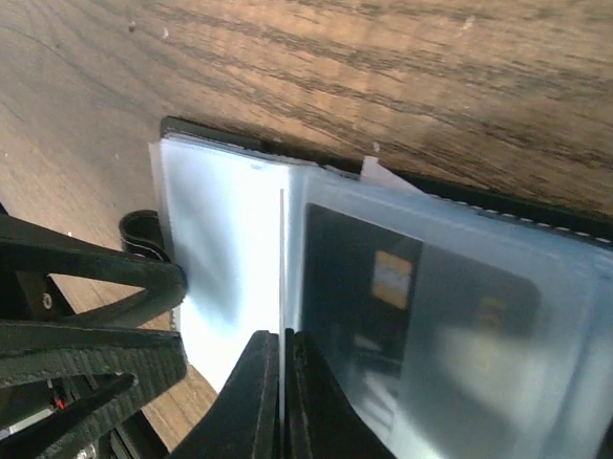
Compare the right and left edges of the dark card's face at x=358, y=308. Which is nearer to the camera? the right edge
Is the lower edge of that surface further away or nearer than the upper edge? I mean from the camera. further away
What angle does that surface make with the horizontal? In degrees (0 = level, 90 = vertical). 1 degree
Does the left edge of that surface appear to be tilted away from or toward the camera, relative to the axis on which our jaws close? away from the camera
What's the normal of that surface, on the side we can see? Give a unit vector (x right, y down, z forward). (-0.65, 0.25, -0.72)
